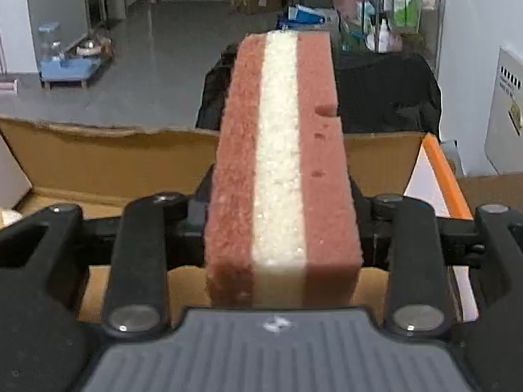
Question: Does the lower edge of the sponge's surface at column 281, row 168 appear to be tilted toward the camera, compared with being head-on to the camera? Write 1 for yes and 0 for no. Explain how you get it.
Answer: Normal (right, down, forward): [-0.02, -0.68, -0.74]
Result: 1

